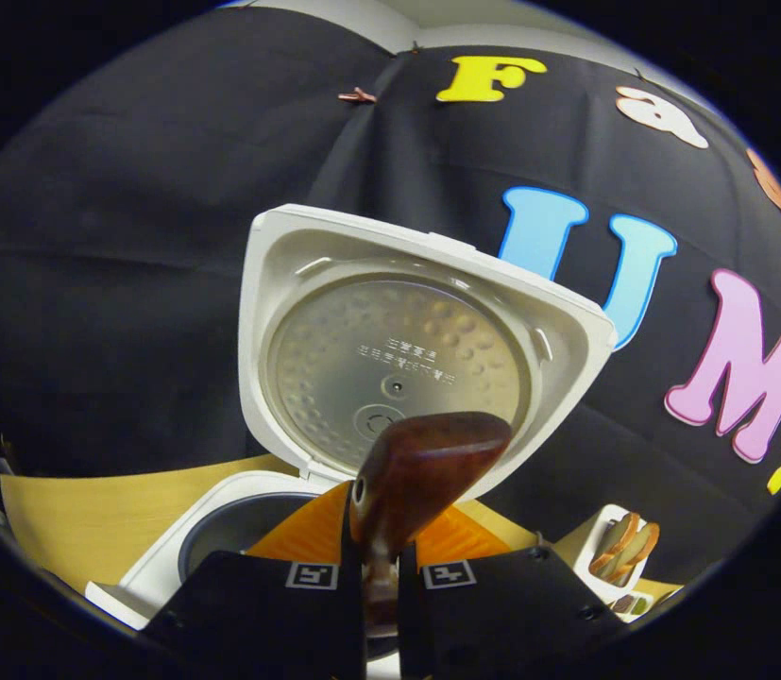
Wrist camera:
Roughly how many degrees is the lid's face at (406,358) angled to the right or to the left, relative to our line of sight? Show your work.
Normal (right, down, forward): x=-0.15, y=0.39, z=-0.91
Result: 7° left

